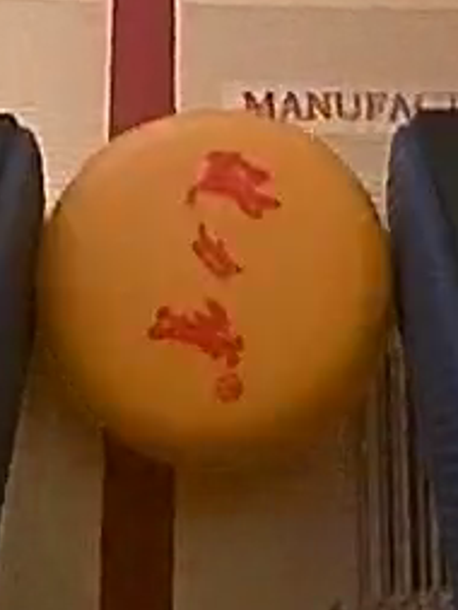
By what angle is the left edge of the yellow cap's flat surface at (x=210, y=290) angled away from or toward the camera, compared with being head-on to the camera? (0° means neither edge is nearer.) Away from the camera by 3 degrees.
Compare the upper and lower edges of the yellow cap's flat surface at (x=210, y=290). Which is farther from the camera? The upper edge.
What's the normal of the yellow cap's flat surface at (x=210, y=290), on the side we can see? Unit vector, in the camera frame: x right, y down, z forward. (-0.05, -0.15, -0.99)
